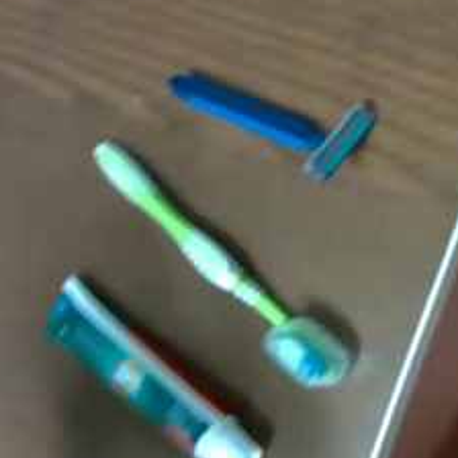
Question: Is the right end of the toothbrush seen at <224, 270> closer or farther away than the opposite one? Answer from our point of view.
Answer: closer

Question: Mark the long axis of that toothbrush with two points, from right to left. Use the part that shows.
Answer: <339, 379> and <95, 147>

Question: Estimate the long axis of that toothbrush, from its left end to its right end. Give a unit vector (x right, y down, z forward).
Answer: x=0.58, y=0.60, z=-0.55

